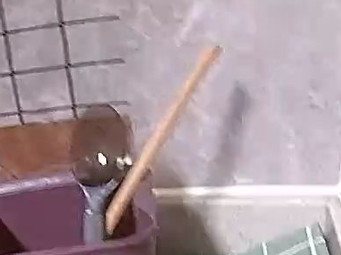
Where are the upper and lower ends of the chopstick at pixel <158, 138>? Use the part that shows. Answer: <216, 45> and <102, 233>
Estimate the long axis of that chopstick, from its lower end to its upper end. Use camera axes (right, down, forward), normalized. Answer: (0.50, -0.84, 0.21)
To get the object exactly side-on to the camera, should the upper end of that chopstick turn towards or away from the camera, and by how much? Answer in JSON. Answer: {"turn": "towards", "degrees": 11}
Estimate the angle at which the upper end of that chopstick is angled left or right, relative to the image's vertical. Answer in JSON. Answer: {"direction": "right", "degrees": 31}
